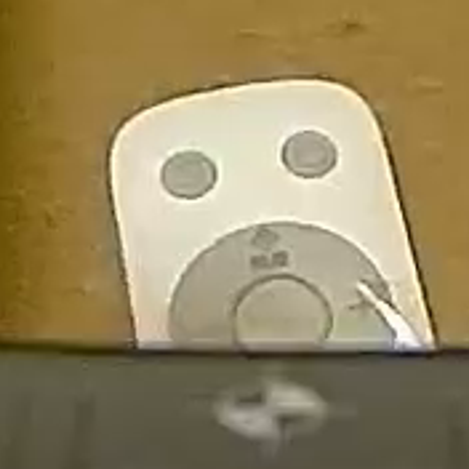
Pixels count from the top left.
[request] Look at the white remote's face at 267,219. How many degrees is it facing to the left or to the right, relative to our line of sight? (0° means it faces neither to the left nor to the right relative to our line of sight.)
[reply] 2 deg to the left
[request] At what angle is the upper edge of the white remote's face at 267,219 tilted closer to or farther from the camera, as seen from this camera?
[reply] 24 deg farther from the camera
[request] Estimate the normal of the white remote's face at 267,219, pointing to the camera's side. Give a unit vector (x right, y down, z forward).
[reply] (-0.05, -0.40, -0.92)
